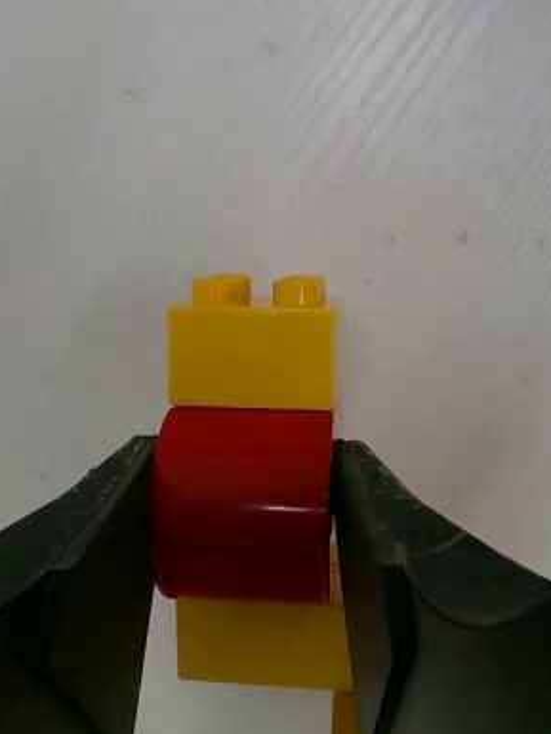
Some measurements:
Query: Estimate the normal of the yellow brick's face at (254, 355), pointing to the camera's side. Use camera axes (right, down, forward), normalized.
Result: (-0.06, 0.13, -0.99)
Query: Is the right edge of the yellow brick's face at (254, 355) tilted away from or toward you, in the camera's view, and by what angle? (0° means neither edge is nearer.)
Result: Toward me by 5°.
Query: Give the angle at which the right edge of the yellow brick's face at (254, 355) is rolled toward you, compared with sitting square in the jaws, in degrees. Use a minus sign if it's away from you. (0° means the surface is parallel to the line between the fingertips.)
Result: 3
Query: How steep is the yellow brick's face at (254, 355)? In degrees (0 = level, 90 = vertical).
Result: 7°.
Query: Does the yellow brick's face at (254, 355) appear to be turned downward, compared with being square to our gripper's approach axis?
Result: No.
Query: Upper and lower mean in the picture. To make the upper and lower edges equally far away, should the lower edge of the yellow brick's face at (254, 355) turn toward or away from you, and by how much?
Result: Turn it toward me by 6°.
